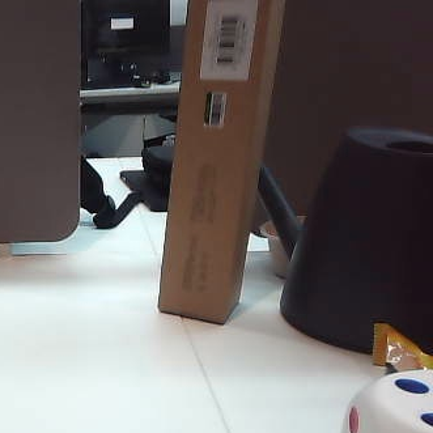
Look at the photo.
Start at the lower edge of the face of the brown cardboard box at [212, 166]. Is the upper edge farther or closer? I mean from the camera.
closer
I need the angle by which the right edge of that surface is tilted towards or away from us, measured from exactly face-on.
towards by 16 degrees
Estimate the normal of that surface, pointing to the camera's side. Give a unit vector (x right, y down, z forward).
(-0.26, 0.21, -0.94)
